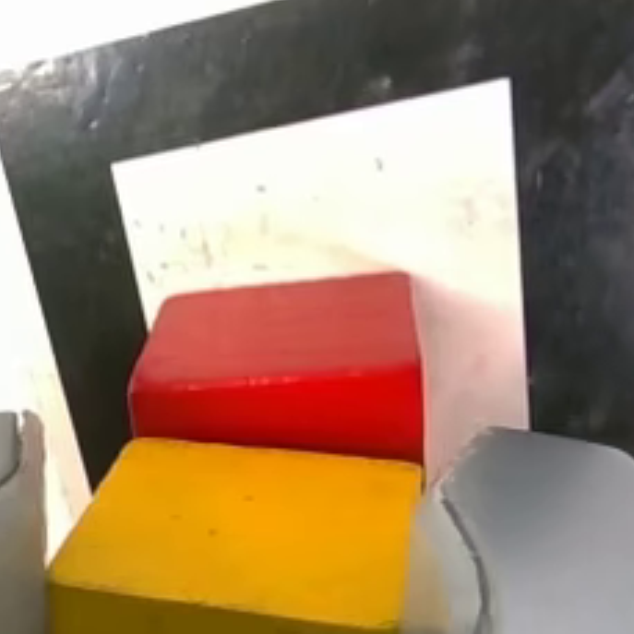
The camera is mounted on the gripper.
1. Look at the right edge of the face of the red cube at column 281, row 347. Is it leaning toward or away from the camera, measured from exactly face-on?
toward
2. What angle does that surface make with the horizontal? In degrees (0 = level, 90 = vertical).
90 deg
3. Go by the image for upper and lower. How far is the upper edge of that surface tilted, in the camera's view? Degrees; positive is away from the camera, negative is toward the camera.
69
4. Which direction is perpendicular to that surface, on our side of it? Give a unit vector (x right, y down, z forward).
(-0.08, -0.94, -0.33)
